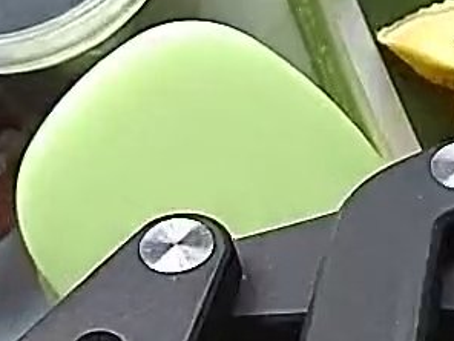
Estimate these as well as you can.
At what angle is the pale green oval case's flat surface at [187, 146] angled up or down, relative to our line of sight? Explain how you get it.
Normal (right, down, forward): x=0.08, y=-0.06, z=-0.99
Result: up by 5 degrees
